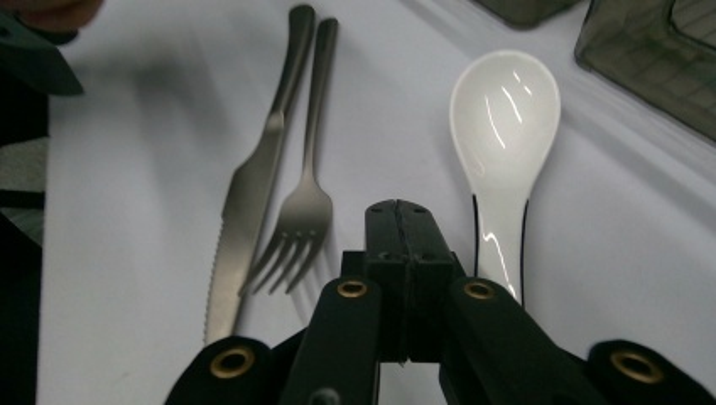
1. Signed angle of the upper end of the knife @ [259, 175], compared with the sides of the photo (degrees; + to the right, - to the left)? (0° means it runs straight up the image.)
17
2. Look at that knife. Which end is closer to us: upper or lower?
Lower
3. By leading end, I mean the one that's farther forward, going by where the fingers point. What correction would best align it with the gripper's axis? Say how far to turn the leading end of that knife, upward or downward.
Turn it 41° down
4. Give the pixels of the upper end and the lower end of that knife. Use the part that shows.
[311, 7] and [207, 345]
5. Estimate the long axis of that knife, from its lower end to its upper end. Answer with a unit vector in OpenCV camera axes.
[0.12, -0.85, 0.51]
